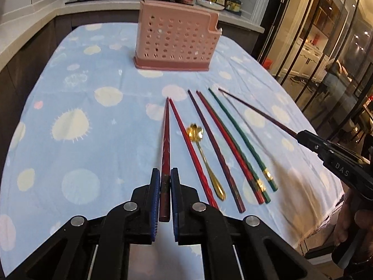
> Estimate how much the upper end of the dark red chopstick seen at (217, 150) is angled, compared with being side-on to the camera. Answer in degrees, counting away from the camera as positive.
29
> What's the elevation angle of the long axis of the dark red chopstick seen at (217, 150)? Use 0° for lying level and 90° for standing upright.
1°
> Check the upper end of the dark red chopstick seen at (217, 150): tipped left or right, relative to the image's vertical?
left
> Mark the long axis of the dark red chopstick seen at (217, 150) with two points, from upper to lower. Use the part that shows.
(188, 89) and (243, 212)
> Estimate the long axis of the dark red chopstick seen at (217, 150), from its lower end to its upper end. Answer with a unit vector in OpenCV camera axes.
[-0.29, -0.80, 0.53]
